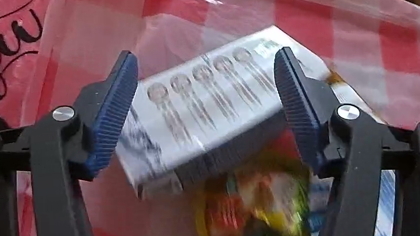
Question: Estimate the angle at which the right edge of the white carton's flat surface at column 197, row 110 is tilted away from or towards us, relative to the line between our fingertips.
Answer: 1 deg away

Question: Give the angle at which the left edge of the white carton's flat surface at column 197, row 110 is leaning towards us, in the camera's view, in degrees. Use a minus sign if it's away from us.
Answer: 1

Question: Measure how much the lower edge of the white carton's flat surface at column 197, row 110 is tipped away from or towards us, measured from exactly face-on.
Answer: 29 deg towards

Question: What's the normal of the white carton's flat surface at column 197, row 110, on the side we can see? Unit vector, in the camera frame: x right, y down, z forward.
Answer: x=0.04, y=-0.46, z=-0.89

